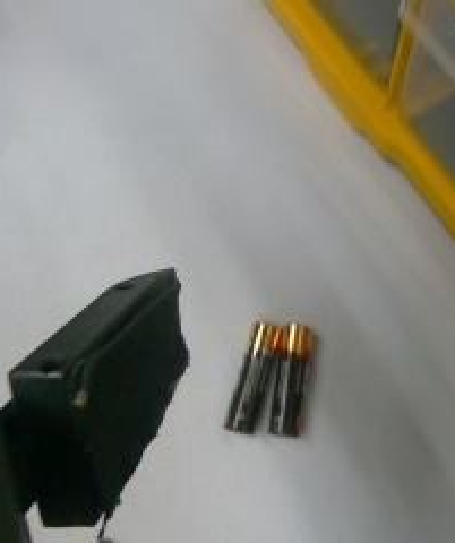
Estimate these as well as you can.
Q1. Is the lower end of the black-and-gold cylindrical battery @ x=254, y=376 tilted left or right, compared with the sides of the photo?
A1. Left

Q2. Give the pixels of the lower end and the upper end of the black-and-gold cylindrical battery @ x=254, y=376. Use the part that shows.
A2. x=239, y=432 and x=268, y=323

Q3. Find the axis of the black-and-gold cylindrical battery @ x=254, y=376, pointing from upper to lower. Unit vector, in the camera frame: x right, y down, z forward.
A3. x=-0.28, y=0.92, z=-0.28

